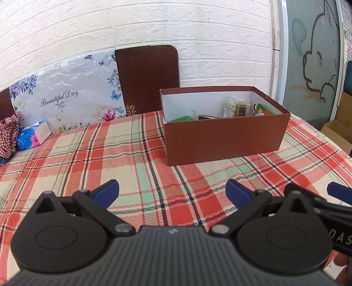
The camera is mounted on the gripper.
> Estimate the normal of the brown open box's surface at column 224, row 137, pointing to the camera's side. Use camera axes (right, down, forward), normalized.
[0.12, 0.62, -0.77]
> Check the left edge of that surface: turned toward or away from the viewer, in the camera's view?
Toward
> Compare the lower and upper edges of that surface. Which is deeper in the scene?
The lower edge
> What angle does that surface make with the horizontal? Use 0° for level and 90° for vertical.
85 deg
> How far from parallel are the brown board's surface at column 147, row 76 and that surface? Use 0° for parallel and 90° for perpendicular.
12 deg
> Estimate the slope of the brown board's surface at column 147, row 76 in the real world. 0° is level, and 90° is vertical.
86 deg
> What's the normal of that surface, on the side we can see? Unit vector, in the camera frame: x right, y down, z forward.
[0.25, 0.48, -0.84]
